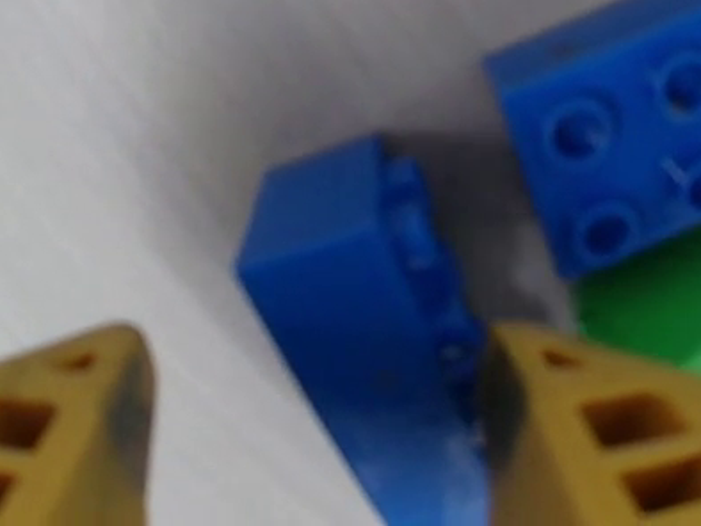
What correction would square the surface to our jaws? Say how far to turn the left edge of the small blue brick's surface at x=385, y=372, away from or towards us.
turn it towards us by 4 degrees
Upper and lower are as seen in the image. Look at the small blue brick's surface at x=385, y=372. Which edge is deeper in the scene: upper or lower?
the lower edge
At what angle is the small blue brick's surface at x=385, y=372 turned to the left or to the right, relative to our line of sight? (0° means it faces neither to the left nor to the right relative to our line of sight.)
0 degrees
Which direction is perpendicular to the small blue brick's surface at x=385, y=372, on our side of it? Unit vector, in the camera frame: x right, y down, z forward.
[-0.05, 0.47, -0.88]
